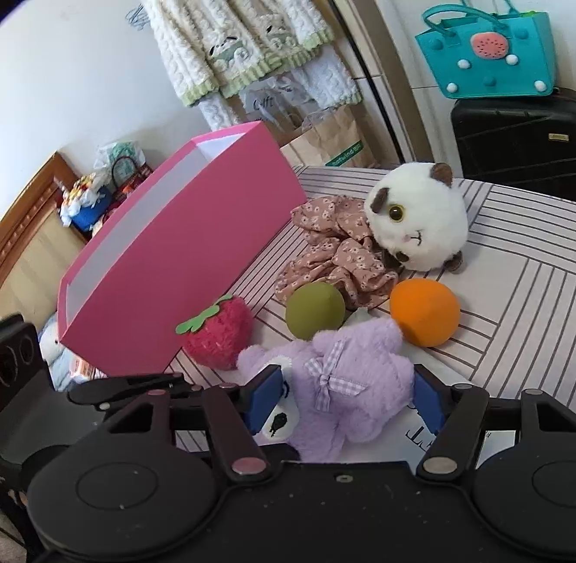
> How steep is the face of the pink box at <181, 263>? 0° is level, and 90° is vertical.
89°
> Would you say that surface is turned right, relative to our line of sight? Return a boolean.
true
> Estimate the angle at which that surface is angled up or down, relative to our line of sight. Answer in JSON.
{"direction": "down", "degrees": 14}
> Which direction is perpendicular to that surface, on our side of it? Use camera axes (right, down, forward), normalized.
(0.61, 0.28, -0.74)
